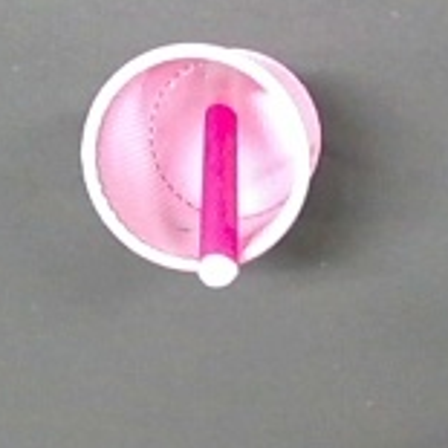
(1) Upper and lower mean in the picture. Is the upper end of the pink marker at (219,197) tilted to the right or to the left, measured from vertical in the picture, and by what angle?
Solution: 0 degrees
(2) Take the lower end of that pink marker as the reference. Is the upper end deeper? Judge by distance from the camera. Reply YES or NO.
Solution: YES
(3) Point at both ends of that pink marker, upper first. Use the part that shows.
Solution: (220,105) and (219,287)
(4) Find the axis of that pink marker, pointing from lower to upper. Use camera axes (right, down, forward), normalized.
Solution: (0.00, -0.70, 0.71)
